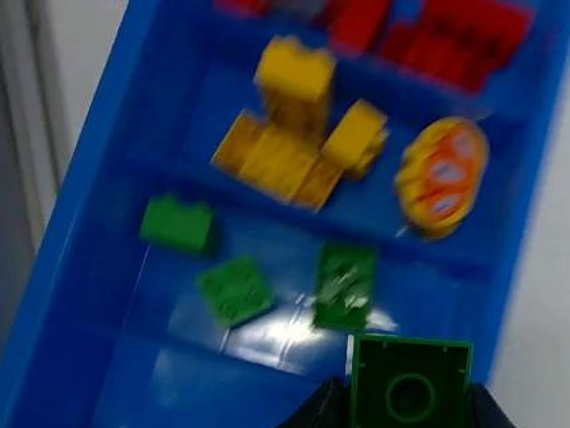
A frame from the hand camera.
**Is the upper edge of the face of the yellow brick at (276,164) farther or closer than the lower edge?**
Farther.

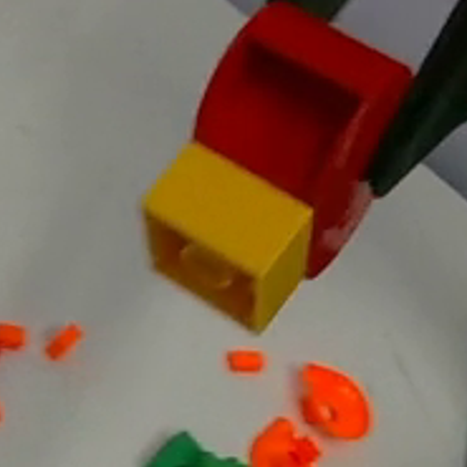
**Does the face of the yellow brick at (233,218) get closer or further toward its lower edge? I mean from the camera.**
Closer.

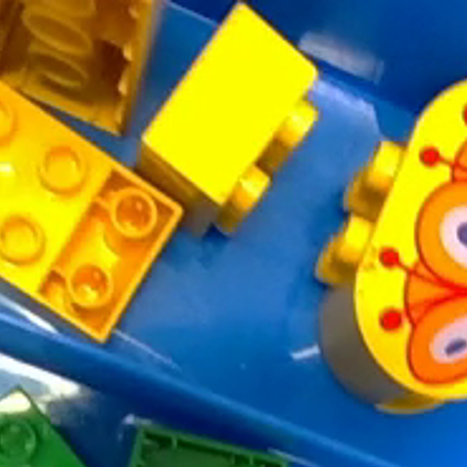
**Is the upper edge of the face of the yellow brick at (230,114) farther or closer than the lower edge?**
Farther.

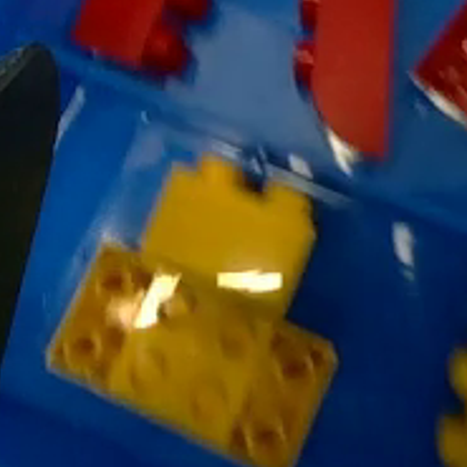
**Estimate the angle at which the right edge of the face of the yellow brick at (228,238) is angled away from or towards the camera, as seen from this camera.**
Towards by 6°.

